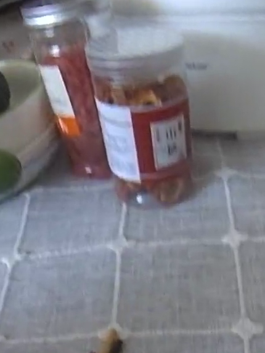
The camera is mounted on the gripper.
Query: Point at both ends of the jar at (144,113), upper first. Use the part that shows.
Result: (131,23) and (155,206)
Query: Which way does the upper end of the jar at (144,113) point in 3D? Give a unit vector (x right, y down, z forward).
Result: (-0.12, -0.87, -0.49)
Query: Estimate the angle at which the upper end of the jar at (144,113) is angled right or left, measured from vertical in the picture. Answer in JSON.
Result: {"direction": "left", "degrees": 7}
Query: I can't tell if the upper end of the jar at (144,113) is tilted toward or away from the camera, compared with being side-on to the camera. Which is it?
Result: toward
